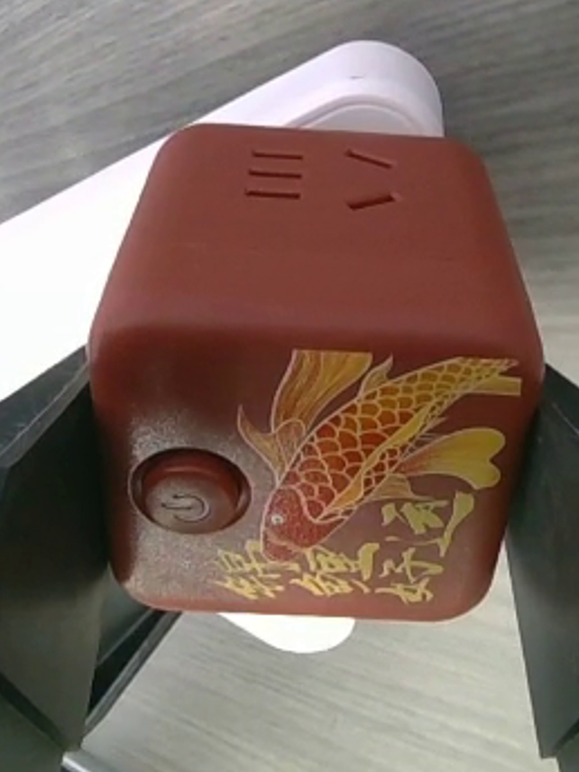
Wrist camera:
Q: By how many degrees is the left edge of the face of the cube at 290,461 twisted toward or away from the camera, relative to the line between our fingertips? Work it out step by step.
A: Normal (right, down, forward): (-0.07, 0.62, -0.78)
Line between the fingertips: (1.00, 0.01, -0.04)
Result: 2 degrees away.
